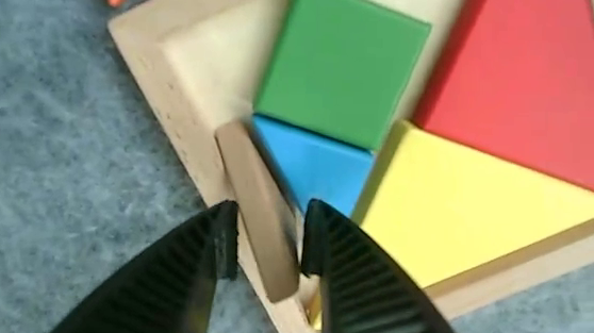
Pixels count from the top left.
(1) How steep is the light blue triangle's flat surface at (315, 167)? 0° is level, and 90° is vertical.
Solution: 1 deg
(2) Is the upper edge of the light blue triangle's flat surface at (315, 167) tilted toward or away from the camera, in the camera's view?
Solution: Toward the camera
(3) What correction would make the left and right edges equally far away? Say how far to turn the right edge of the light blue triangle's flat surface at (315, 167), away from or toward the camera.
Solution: Turn it 9 deg toward the camera
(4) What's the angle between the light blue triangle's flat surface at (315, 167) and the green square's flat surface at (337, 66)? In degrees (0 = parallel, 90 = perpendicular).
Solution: 1 deg
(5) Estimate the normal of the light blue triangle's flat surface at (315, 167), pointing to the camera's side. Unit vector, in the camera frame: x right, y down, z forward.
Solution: x=0.10, y=0.38, z=-0.92
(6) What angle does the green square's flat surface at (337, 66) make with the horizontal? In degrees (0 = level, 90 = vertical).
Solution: 2 deg
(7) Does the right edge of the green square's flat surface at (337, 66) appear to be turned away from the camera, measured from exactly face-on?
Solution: Yes
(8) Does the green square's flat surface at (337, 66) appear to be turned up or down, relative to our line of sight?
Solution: Down
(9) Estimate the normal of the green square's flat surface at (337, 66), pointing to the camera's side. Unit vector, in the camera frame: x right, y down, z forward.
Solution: x=0.10, y=0.41, z=-0.91
